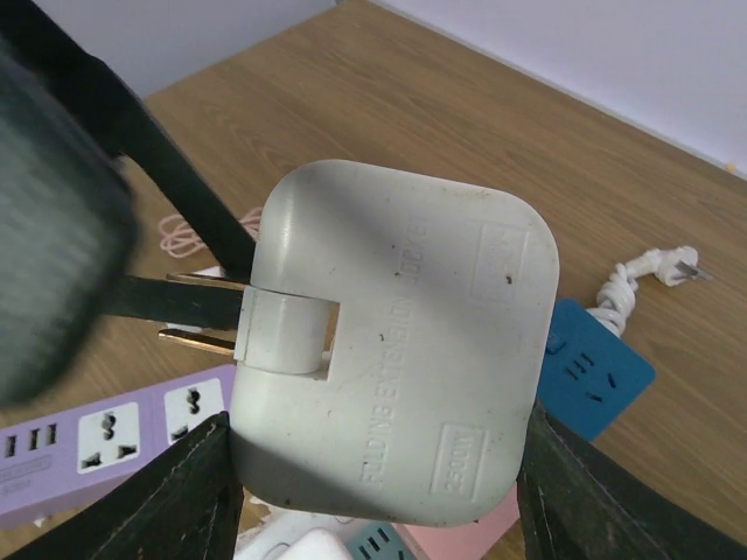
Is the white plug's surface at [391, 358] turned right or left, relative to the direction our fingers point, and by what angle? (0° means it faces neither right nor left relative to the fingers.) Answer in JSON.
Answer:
{"direction": "right", "degrees": 4}
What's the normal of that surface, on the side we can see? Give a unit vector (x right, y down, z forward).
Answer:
[0.06, 0.05, -1.00]
